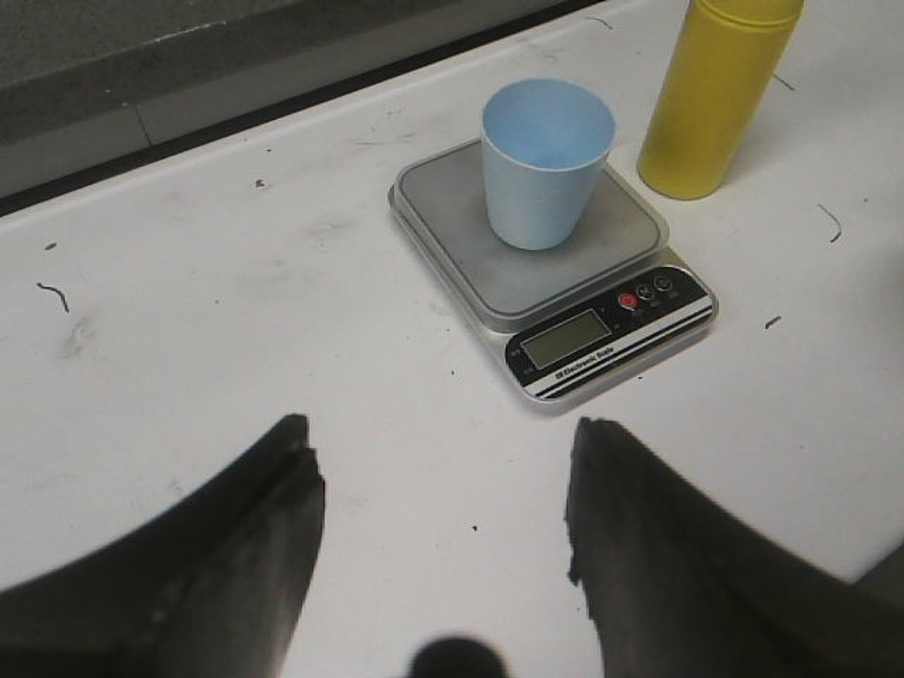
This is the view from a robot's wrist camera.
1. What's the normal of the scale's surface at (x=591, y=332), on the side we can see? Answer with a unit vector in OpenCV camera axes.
(0.08, -0.44, -0.89)
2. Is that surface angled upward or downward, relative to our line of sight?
upward
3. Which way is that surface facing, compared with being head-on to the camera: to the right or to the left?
to the right
